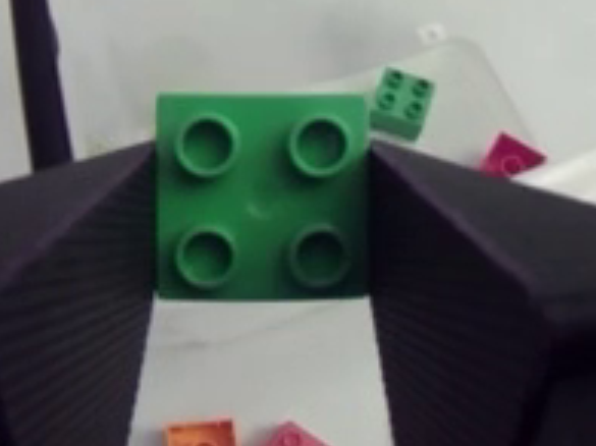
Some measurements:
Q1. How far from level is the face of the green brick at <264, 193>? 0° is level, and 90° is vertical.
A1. 32°

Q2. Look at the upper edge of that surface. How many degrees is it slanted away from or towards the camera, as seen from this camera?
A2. towards the camera by 8°

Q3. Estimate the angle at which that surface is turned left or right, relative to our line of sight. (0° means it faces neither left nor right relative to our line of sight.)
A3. right by 2°

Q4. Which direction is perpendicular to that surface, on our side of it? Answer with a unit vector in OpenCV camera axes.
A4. (0.08, 0.19, -0.98)

